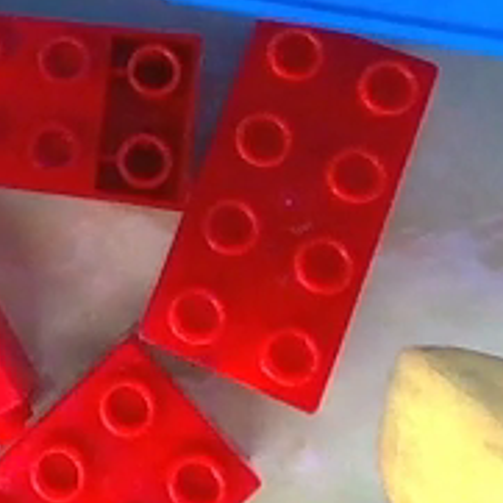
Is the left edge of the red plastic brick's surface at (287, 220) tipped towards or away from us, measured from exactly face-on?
towards us

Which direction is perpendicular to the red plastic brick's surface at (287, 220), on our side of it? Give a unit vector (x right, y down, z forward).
[0.12, 0.03, -0.99]

